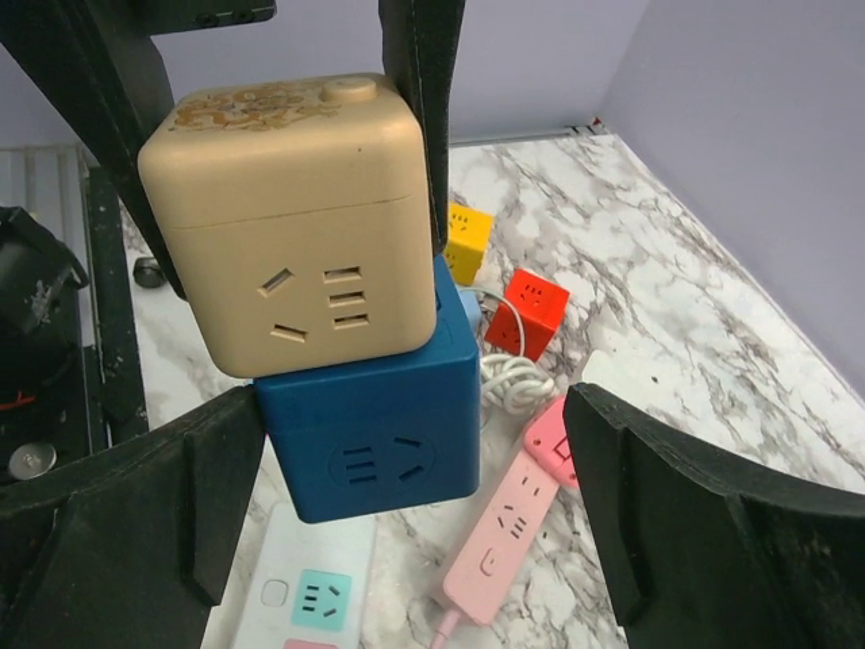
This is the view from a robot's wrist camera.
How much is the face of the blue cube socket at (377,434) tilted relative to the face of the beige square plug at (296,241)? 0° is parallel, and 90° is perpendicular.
3 deg

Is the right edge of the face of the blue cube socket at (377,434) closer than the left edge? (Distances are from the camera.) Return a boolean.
false

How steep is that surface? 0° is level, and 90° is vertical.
69 deg

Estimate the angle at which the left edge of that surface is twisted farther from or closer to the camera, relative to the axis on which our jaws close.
closer to the camera by 12 deg

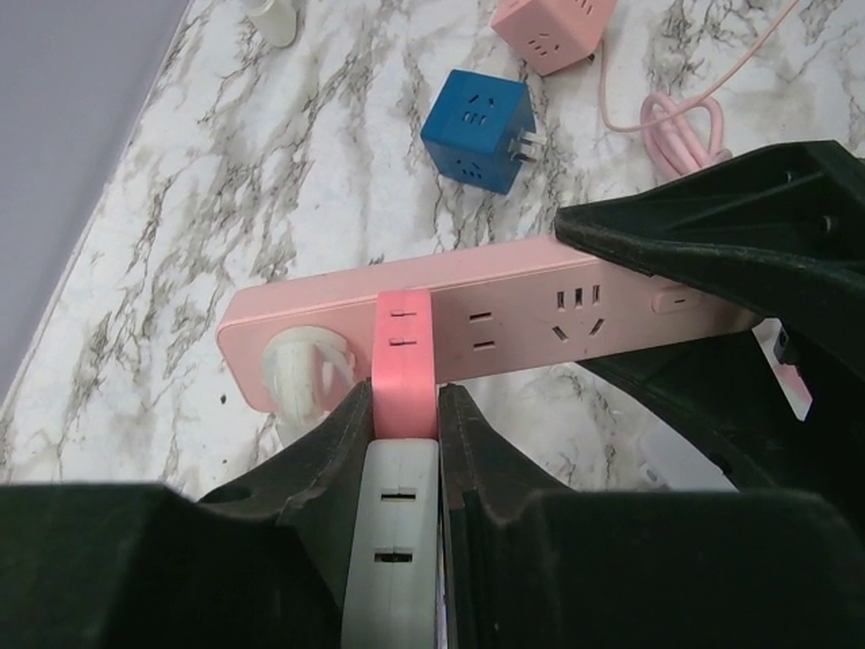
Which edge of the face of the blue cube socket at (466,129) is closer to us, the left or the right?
the right edge

